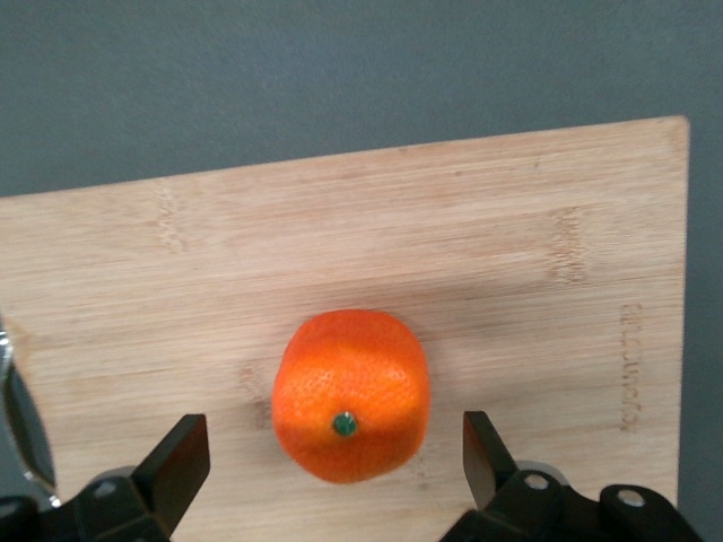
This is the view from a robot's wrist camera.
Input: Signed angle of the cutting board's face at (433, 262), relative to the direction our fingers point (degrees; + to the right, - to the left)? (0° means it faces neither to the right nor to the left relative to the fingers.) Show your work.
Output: Normal (right, down, forward): [-0.01, 0.18, -0.98]
Fingers: [0.01, -0.08, 1.00]
Result: 0
